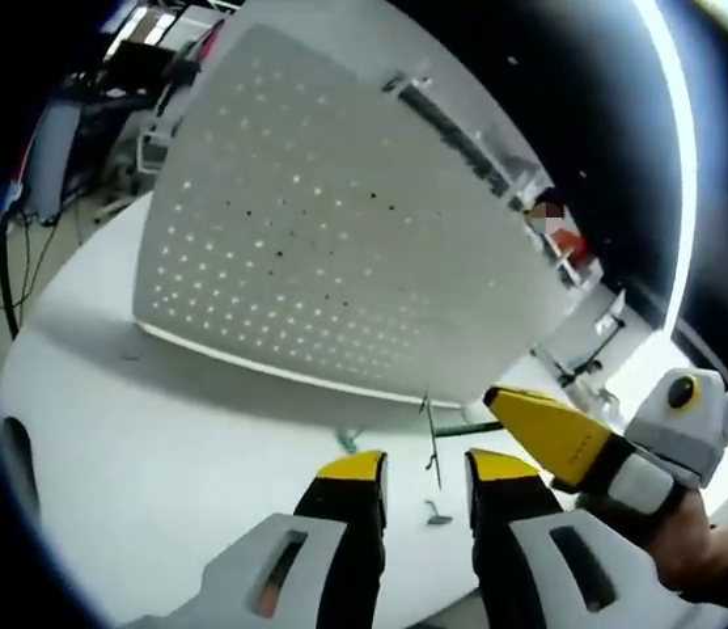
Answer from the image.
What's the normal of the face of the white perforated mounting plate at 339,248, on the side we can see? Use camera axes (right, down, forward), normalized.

x=0.22, y=0.62, z=-0.75

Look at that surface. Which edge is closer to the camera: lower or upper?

Upper.

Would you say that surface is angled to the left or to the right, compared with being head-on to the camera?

Right.

